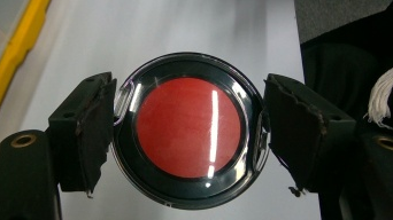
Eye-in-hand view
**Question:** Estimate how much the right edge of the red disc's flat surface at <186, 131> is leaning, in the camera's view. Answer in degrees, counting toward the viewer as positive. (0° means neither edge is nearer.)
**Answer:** -6

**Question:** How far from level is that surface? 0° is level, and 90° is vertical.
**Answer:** 12 deg

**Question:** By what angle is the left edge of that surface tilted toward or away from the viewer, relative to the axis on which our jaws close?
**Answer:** 1 deg toward

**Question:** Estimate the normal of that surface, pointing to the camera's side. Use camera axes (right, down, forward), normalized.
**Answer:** [0.14, -0.14, -0.98]

